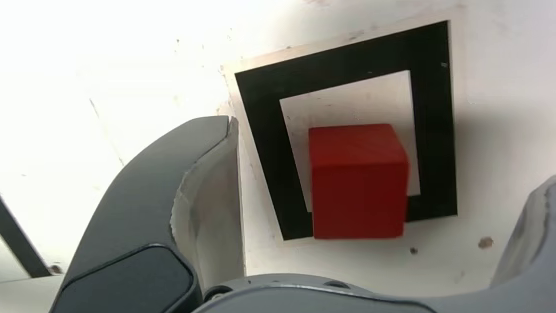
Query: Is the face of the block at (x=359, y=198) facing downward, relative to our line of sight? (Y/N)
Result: Y
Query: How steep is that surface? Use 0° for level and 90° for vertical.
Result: 1 degree
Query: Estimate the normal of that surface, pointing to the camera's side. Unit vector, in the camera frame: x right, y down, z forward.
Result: x=-0.02, y=0.49, z=-0.87
